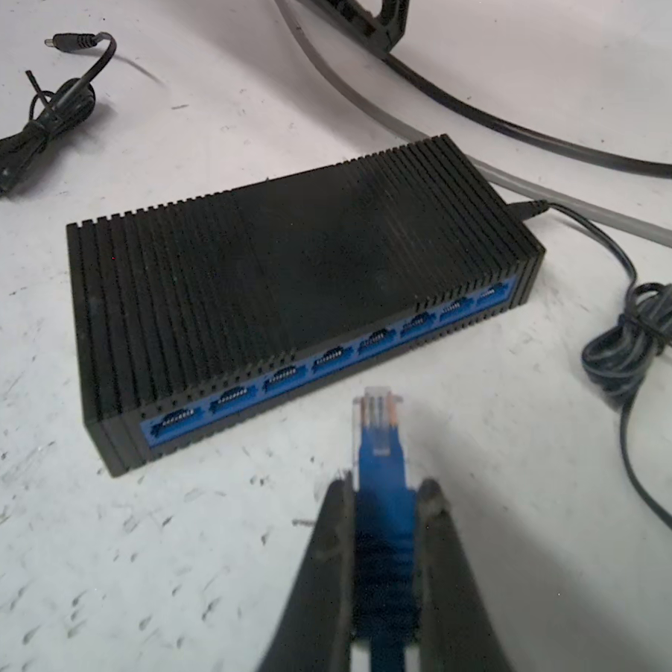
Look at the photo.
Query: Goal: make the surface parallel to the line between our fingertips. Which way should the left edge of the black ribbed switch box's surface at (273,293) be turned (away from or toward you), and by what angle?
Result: turn it 6° away from me
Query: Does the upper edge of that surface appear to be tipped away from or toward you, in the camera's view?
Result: away from me
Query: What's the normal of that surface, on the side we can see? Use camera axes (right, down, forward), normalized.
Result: (0.03, -0.54, -0.84)
